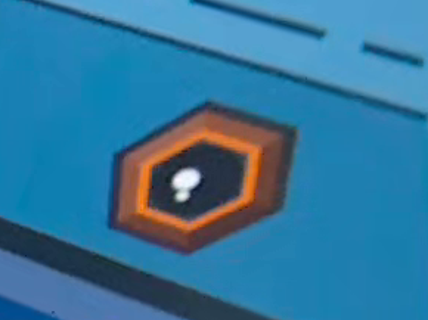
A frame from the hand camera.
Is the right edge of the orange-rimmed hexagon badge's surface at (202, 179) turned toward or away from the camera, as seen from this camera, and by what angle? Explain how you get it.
Normal (right, down, forward): (-0.12, 0.44, -0.89)
Result: 8 degrees toward.

